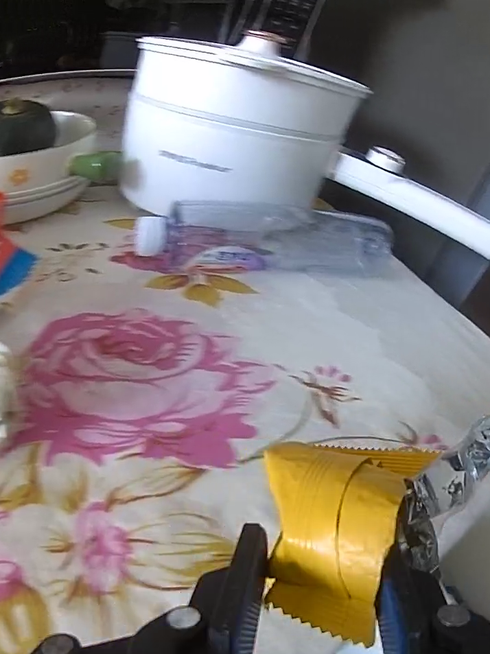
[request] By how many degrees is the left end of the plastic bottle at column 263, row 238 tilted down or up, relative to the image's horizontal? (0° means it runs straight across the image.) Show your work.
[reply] Ends: left column 135, row 239; right column 391, row 250
Result: 2 degrees up
